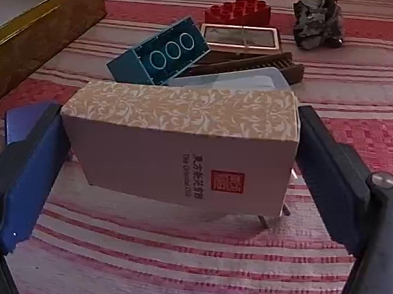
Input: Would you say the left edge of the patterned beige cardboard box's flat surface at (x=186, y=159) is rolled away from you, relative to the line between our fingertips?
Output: Yes.
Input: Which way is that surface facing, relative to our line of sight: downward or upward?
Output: Down.
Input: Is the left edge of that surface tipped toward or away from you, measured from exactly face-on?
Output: Away.
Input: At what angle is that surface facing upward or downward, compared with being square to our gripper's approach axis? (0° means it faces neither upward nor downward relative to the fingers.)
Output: 8 deg down.
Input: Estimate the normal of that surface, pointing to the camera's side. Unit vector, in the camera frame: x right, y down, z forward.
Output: [-0.19, 0.68, -0.71]
